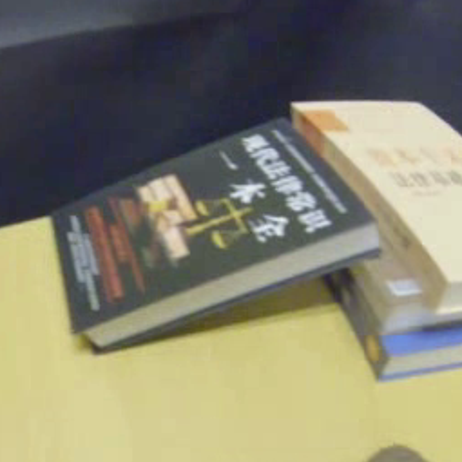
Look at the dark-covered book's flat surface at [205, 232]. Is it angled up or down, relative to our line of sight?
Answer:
Up
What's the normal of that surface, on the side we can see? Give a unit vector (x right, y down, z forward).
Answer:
[-0.30, -0.62, -0.72]
